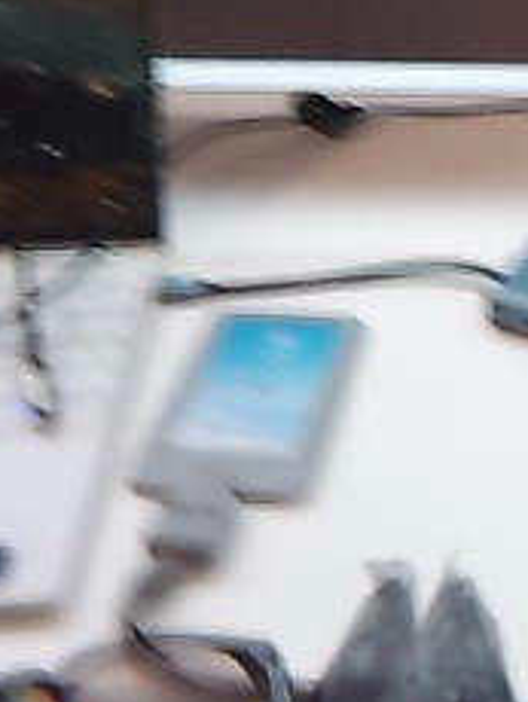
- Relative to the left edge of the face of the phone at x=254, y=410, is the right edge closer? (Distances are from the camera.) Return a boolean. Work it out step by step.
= Normal (right, down, forward): (-0.10, -0.81, -0.58)
Result: true
